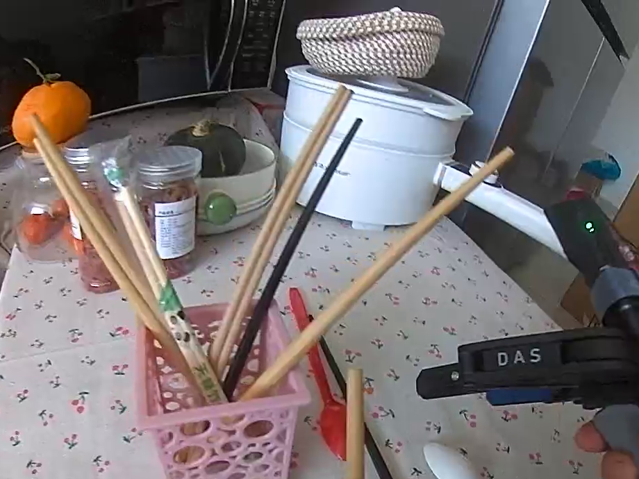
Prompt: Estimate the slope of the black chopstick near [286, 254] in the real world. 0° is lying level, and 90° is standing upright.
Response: 46 deg

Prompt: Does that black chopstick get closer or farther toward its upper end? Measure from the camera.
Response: farther

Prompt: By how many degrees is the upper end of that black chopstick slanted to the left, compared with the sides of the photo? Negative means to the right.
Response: -26

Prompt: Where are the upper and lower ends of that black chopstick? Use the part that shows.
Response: [359, 118] and [224, 396]

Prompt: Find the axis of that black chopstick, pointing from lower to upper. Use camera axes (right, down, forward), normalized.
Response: (0.41, -0.88, 0.23)

